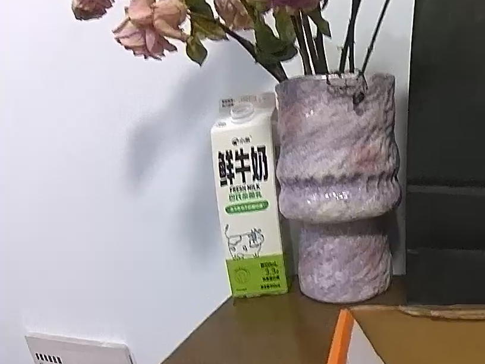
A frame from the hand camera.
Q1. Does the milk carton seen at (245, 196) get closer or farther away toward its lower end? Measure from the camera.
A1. Farther away.

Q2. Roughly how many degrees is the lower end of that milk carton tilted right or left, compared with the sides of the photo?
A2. Right by 6 degrees.

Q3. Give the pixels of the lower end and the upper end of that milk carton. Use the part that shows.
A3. (260, 298) and (239, 95)

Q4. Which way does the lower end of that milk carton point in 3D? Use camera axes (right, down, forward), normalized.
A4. (0.13, 0.99, 0.10)

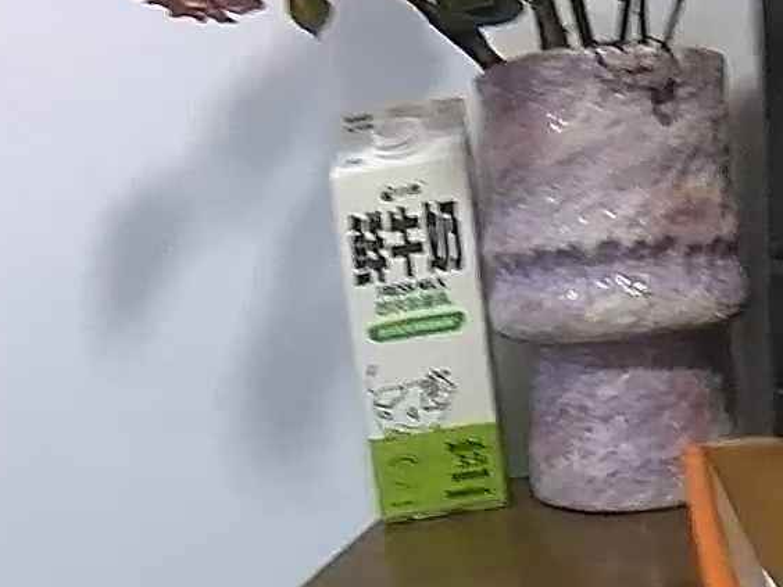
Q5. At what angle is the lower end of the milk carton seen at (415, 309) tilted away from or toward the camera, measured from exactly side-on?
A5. Away by 3 degrees.

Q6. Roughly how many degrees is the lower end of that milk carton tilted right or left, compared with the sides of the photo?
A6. Right by 8 degrees.

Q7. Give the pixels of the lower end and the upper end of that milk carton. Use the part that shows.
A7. (446, 514) and (392, 107)

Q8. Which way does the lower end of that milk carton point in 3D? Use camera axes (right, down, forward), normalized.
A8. (0.16, 0.99, 0.03)

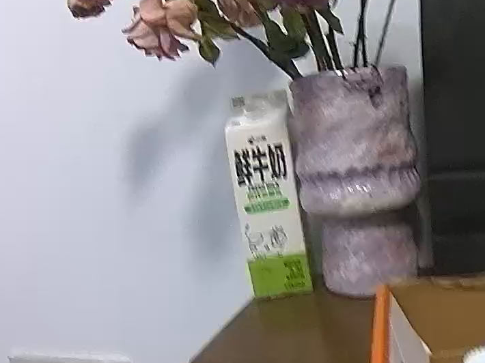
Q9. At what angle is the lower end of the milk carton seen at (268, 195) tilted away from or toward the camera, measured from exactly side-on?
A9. Away by 8 degrees.

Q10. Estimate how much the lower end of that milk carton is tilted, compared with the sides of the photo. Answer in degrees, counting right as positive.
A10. 9

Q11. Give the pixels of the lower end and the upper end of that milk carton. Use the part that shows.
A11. (285, 295) and (255, 95)

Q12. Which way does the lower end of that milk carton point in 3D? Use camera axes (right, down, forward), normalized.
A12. (0.17, 0.98, 0.09)

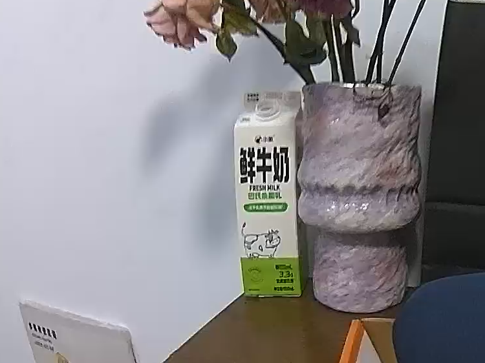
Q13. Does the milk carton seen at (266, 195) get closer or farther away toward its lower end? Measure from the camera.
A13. Farther away.

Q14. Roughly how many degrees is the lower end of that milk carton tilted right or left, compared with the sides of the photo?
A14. Right by 3 degrees.

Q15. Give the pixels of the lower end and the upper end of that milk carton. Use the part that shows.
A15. (275, 298) and (265, 91)

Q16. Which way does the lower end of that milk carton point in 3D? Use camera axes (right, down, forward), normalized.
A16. (0.07, 0.99, 0.13)

